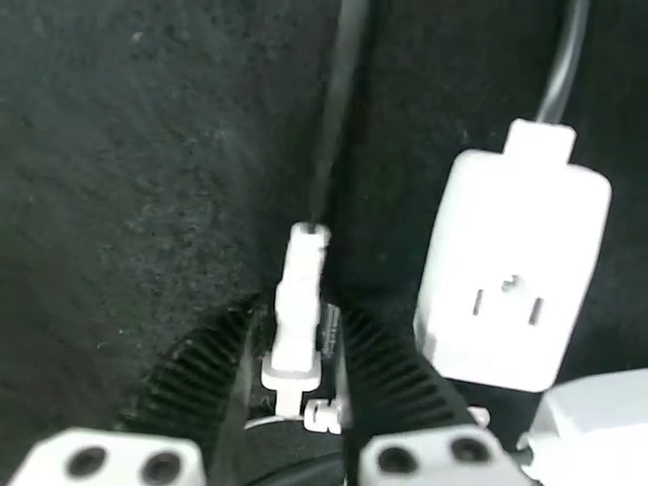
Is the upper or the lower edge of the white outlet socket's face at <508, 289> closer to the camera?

the upper edge

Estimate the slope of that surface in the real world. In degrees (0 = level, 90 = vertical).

10 degrees

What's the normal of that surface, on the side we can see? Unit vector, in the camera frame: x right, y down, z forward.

(-0.11, 0.35, -0.93)

